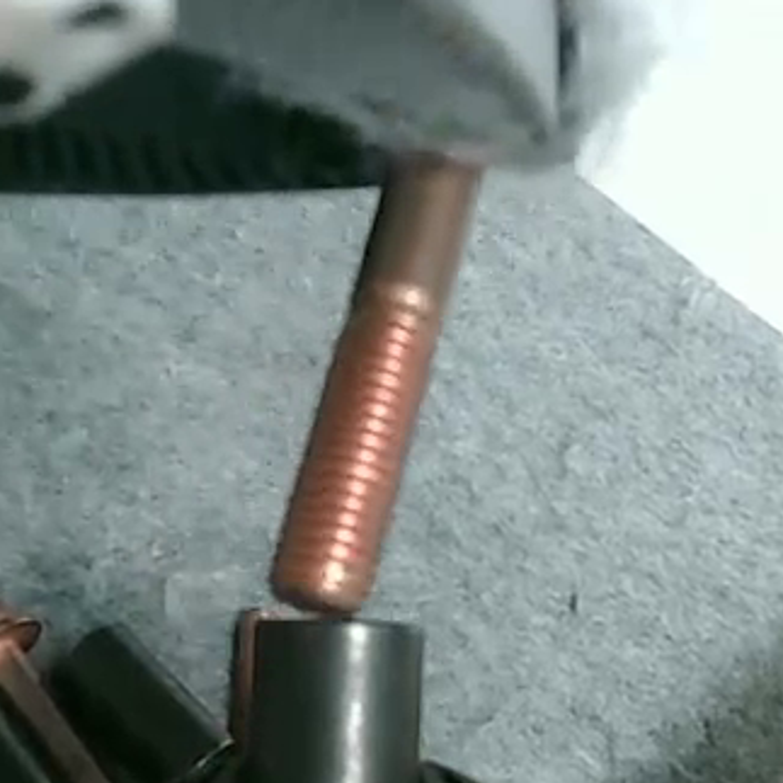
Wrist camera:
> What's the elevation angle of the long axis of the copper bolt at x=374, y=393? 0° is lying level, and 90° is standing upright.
41 degrees
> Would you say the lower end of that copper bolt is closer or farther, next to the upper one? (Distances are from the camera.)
closer
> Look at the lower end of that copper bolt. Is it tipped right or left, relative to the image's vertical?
left
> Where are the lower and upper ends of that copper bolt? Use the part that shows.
x=311, y=610 and x=442, y=158
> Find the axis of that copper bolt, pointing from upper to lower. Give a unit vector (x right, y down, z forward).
x=-0.28, y=0.94, z=-0.20
